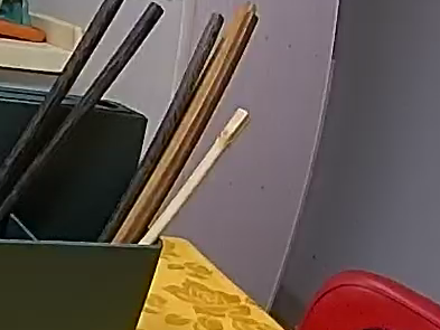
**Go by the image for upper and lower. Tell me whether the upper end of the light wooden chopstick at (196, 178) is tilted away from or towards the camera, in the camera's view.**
Away

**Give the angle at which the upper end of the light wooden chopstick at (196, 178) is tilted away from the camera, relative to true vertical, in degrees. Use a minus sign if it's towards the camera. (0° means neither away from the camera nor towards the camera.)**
27

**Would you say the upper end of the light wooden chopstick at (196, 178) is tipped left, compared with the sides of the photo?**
No

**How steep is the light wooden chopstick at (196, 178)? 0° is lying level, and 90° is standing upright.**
55 deg

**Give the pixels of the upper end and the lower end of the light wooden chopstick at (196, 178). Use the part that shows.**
(246, 110) and (144, 244)

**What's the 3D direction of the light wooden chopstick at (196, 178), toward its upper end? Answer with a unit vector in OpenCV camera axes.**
x=0.63, y=-0.73, z=0.26

